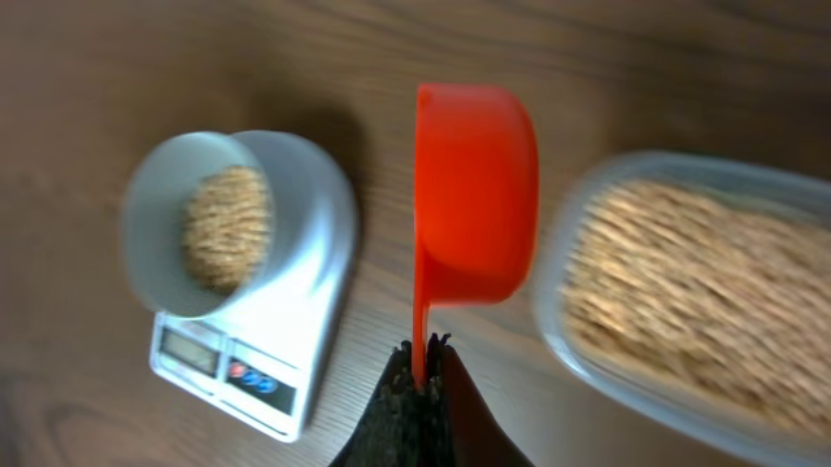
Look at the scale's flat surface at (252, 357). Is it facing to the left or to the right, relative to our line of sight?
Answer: left
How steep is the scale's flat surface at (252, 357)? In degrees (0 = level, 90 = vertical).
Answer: 5 degrees
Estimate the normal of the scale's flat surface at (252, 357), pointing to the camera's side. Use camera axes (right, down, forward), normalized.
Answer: [-0.33, 0.02, -0.94]
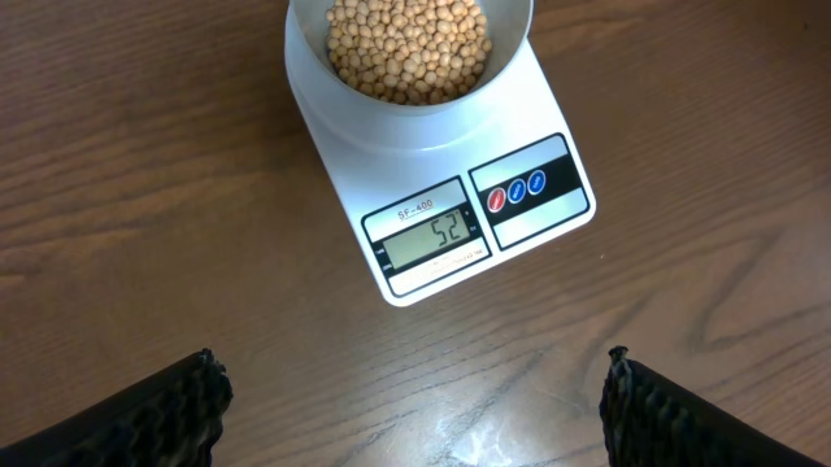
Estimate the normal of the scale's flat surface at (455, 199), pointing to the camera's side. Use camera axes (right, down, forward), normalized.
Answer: [0.12, 0.03, -0.99]
